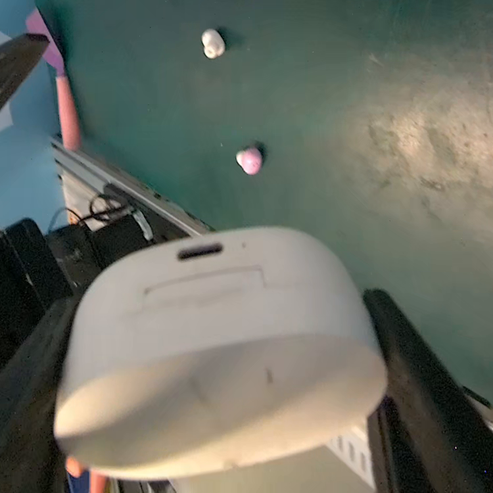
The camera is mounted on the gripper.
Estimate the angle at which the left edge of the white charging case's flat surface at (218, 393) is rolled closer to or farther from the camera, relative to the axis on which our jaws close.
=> 5° closer
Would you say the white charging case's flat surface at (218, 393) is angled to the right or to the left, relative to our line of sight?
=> Right
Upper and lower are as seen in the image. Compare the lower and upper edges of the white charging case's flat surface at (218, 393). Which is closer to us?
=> Upper
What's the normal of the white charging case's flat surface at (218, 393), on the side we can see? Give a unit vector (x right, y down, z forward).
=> [0.17, 0.69, -0.70]
